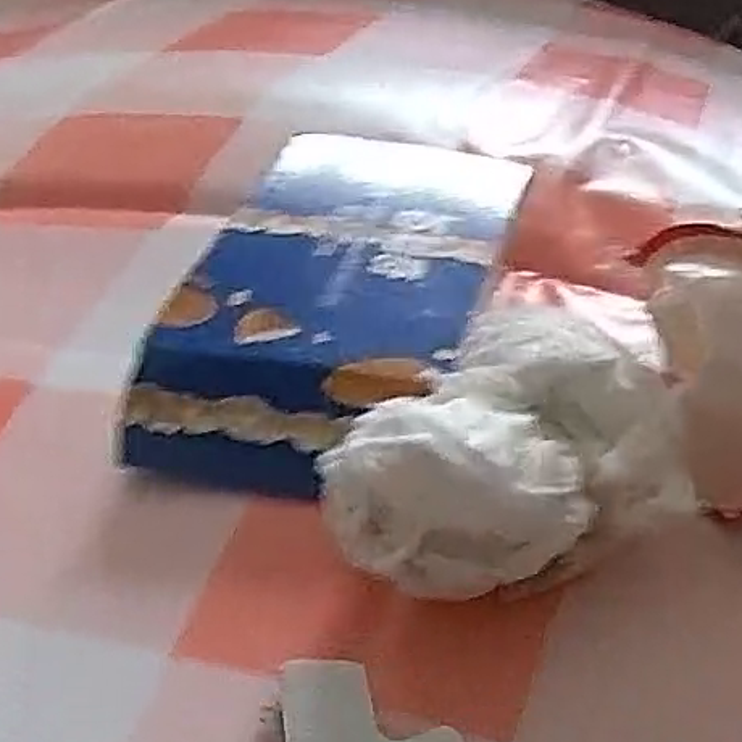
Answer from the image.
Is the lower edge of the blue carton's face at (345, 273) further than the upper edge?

no

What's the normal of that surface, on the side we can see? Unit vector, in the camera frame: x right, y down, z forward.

(0.04, -0.76, -0.65)

